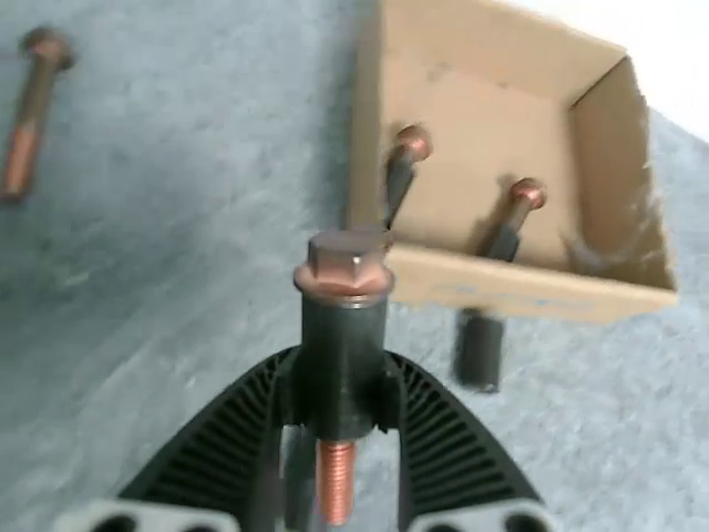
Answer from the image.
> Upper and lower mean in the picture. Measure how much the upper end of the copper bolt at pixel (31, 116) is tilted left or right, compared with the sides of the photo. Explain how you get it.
Ends: upper (56, 31); lower (7, 200)
Result: Right by 16 degrees
